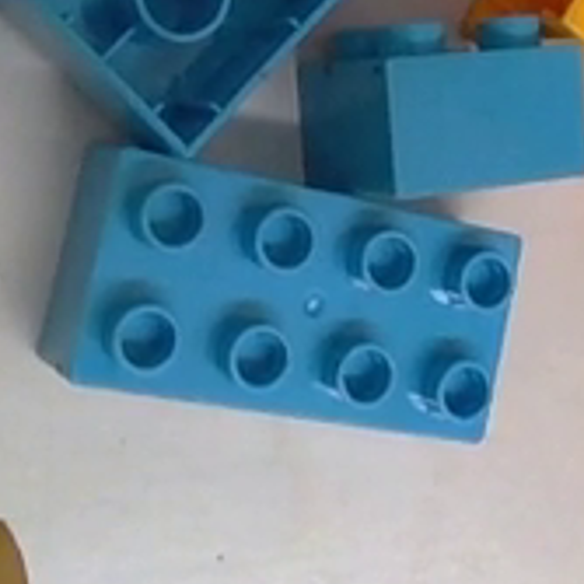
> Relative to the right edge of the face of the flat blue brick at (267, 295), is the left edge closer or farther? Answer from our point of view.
closer
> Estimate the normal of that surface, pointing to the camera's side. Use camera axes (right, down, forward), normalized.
x=0.39, y=0.13, z=-0.91
